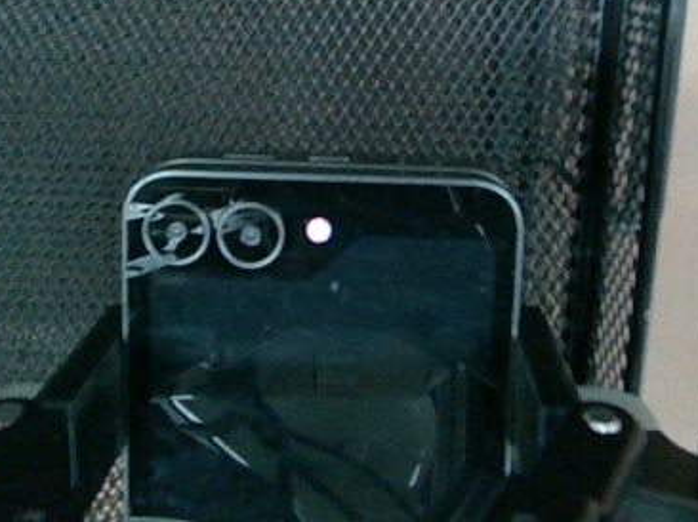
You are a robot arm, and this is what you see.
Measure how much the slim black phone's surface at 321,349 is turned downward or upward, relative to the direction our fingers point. upward by 1 deg
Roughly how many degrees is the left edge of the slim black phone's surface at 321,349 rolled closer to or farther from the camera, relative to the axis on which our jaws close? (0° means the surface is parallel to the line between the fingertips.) 0 deg
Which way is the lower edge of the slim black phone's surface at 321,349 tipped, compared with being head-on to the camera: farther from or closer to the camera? farther from the camera
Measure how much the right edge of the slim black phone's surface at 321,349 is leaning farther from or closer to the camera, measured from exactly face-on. closer to the camera by 4 deg
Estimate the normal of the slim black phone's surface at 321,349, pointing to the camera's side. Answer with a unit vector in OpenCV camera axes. x=-0.02, y=0.35, z=-0.94
